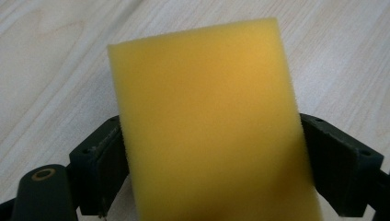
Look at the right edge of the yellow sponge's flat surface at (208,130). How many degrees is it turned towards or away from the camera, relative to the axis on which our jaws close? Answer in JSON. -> {"direction": "away", "degrees": 4}
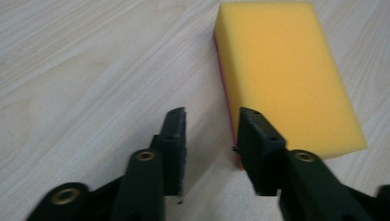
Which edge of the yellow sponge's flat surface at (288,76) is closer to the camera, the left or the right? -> the left edge
